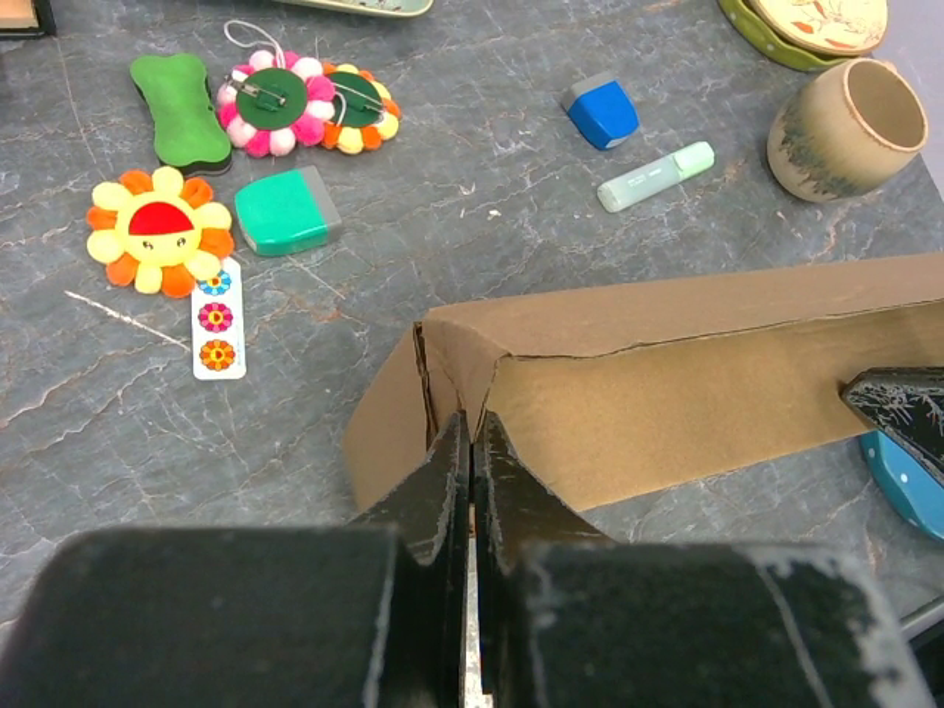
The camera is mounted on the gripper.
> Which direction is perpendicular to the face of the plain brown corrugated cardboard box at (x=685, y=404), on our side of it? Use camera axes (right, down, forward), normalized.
[0.29, -0.30, -0.91]
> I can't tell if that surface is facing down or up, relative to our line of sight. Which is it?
up
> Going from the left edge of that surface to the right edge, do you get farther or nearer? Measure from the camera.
farther
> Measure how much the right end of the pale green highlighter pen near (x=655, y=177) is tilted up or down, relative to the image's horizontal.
24 degrees up
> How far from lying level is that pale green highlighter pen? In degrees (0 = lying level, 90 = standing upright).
2 degrees
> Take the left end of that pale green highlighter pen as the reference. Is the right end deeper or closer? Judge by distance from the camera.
deeper
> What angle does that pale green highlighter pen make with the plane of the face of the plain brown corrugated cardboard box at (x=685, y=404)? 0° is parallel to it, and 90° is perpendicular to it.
2 degrees
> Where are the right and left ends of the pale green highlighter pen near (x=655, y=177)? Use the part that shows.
(x=713, y=151) and (x=600, y=202)
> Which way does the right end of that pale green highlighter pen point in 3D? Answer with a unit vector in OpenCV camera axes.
[0.82, -0.43, 0.37]
